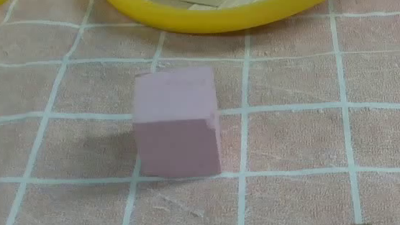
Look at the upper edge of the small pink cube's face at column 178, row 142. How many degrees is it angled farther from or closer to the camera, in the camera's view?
Closer by 44 degrees.

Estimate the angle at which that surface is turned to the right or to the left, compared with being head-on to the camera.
Left by 5 degrees.

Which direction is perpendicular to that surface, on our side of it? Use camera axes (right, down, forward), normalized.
[-0.04, 0.66, -0.75]

